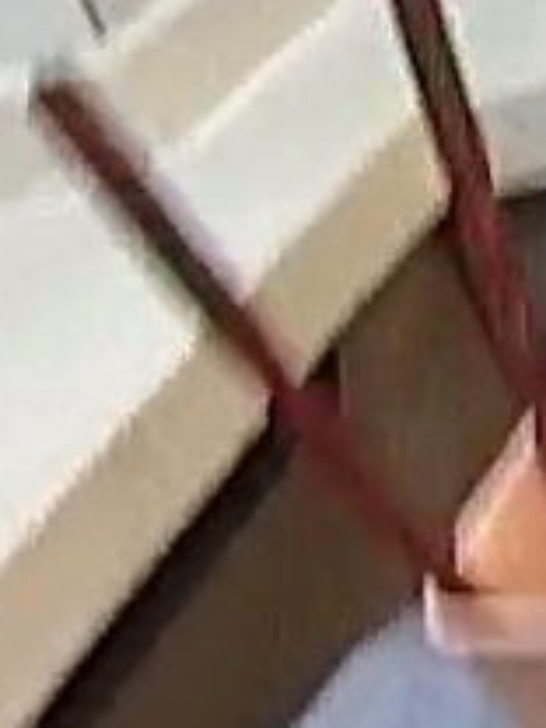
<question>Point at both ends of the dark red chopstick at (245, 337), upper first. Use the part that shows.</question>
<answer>(44, 68) and (455, 600)</answer>
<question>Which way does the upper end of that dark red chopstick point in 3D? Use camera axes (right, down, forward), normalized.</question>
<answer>x=-0.61, y=-0.76, z=-0.24</answer>
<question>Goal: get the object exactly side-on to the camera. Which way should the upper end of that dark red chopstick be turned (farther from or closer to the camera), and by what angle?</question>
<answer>turn it farther from the camera by 13°</answer>
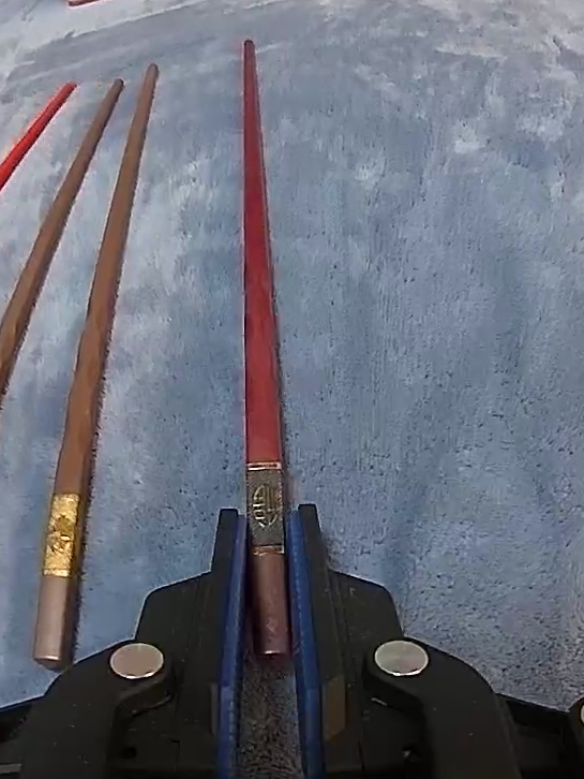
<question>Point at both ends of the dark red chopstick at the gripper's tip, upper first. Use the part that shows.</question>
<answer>(249, 40) and (271, 659)</answer>
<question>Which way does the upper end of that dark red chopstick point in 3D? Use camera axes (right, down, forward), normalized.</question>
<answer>x=-0.06, y=-0.80, z=0.60</answer>
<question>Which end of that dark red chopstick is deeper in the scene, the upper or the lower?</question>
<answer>the upper end</answer>
